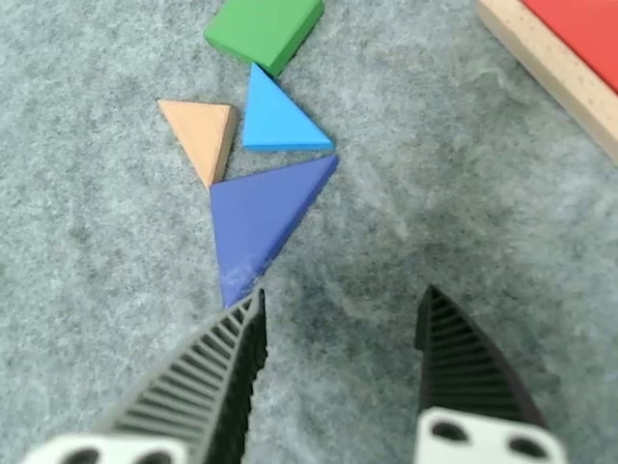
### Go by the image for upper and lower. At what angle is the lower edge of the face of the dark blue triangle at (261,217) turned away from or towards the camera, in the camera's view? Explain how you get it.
Normal (right, down, forward): x=-0.22, y=-0.23, z=-0.95
Result: towards by 16°

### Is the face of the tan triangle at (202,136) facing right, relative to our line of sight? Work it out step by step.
Normal (right, down, forward): x=-0.32, y=-0.16, z=-0.93
Result: no

